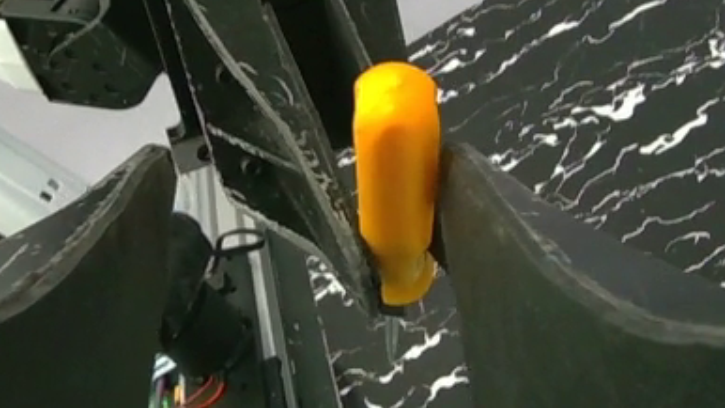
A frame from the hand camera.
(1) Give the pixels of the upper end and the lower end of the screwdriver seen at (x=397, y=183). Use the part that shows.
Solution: (x=393, y=62) and (x=402, y=309)
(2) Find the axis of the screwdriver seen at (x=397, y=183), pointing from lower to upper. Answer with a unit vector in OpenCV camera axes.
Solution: (-0.05, -0.63, -0.78)
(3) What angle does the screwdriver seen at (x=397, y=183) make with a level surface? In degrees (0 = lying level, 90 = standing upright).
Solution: 65 degrees.
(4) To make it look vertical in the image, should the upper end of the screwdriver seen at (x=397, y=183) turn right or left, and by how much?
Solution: Turn it 2 degrees right.
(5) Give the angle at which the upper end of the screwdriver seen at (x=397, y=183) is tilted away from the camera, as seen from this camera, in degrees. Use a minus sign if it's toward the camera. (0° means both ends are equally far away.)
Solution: -51
